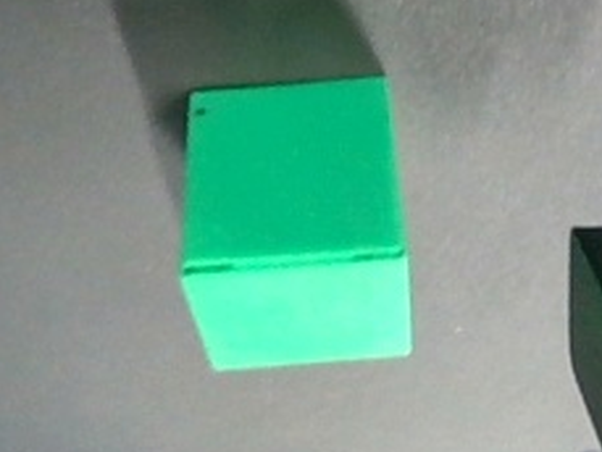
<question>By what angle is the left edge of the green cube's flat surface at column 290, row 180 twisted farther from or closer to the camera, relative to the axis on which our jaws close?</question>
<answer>4° farther from the camera.</answer>
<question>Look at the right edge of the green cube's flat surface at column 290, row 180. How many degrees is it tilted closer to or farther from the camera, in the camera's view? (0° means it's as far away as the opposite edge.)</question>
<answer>8° closer to the camera.</answer>
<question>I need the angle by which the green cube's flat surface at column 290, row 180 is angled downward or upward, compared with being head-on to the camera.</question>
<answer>30° upward.</answer>
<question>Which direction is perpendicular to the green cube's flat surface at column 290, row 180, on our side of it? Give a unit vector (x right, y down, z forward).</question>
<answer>[-0.11, -0.47, -0.88]</answer>
